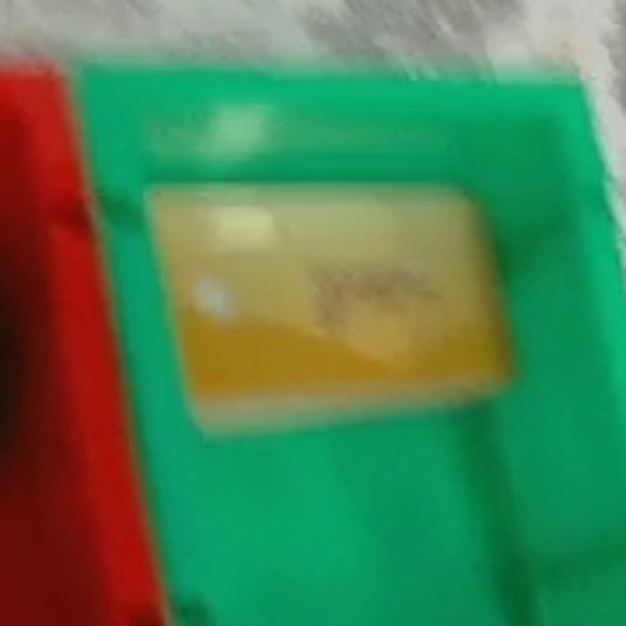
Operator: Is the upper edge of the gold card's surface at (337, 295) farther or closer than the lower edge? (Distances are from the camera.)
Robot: Farther.
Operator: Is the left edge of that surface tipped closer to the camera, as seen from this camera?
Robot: Yes.
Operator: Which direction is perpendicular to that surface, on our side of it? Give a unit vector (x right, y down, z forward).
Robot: (0.23, -0.25, -0.94)
